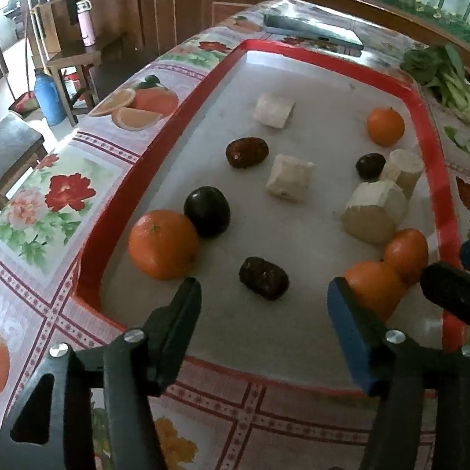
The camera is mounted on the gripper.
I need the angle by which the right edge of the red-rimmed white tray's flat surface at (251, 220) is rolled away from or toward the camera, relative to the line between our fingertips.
Away by 6°.
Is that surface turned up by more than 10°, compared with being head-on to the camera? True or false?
True.
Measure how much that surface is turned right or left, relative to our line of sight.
Right by 6°.
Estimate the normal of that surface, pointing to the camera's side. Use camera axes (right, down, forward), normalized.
x=0.04, y=-0.47, z=-0.88
